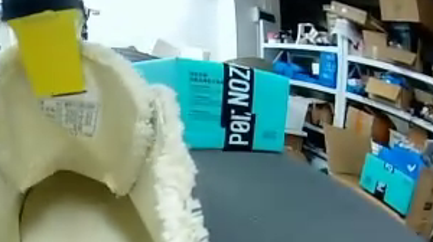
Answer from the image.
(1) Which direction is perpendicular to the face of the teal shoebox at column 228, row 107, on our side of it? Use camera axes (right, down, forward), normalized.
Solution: x=0.51, y=0.15, z=-0.84
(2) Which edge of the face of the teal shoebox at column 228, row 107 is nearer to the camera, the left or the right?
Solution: the left edge
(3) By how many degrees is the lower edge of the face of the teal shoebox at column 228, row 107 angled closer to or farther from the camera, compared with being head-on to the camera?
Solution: 8 degrees farther from the camera
